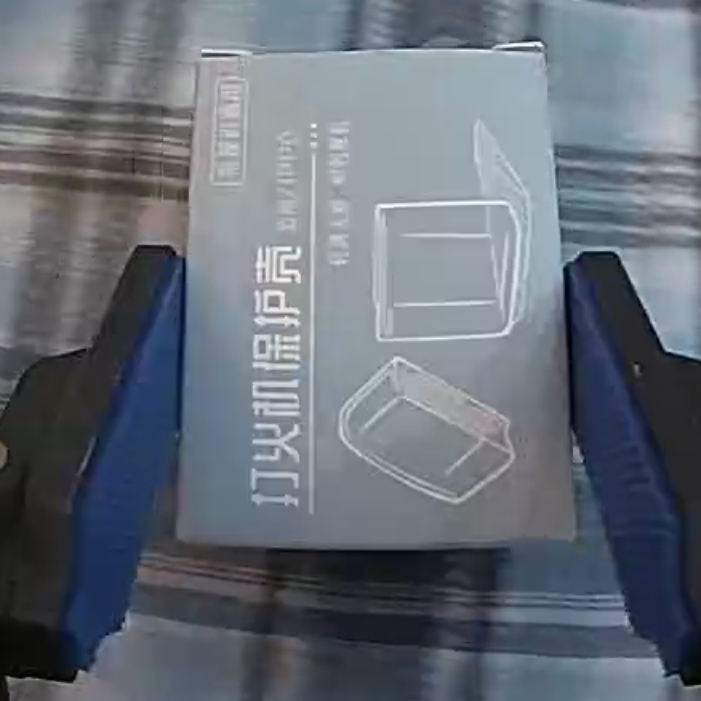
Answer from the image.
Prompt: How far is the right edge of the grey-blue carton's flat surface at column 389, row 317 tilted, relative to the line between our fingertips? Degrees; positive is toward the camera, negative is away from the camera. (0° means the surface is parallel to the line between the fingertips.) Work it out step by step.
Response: Normal (right, down, forward): x=-0.06, y=-0.11, z=-0.99
Line between the fingertips: x=1.00, y=0.00, z=-0.01
Result: 3

